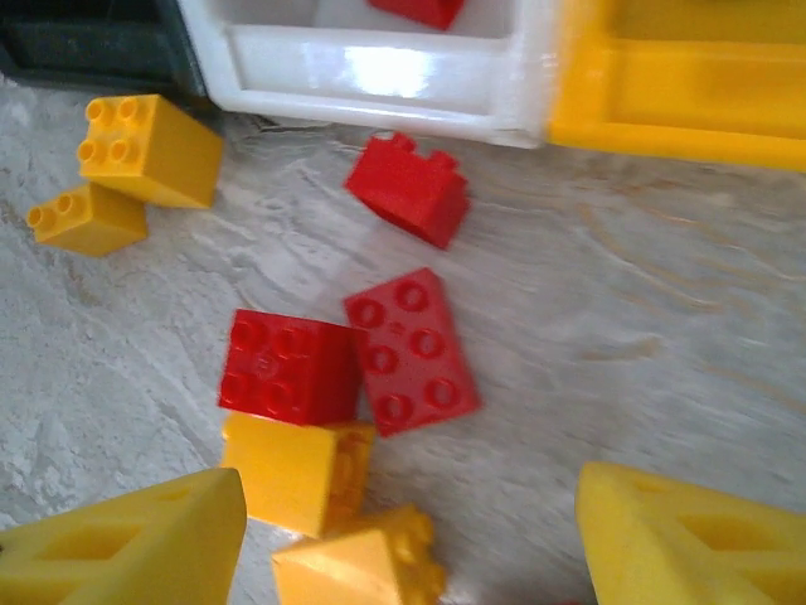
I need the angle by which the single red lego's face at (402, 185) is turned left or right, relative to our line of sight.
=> left by 20°
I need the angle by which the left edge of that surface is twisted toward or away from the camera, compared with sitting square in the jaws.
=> away from the camera by 18°
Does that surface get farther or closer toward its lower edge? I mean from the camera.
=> closer
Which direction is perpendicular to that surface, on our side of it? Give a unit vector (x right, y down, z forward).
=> x=-0.31, y=-0.12, z=-0.94
